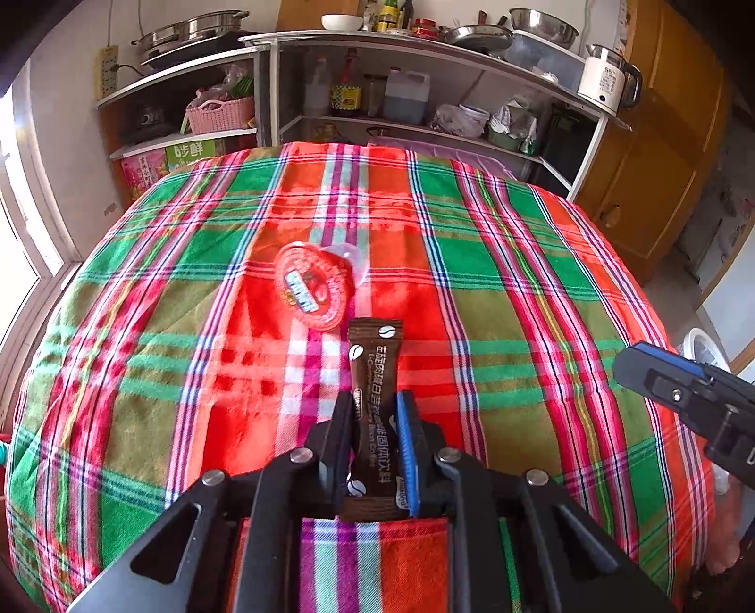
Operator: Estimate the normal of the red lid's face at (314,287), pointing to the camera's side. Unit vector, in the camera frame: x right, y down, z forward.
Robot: [-0.41, 0.46, -0.79]
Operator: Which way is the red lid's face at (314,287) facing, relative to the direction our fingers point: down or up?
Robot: Down
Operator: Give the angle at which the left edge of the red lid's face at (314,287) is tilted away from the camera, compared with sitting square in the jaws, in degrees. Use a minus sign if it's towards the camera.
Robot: 25
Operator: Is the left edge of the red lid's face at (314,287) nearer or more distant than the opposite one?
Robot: More distant
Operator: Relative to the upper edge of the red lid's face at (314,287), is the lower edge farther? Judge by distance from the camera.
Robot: Yes
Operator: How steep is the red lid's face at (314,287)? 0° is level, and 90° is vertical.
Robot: 75°
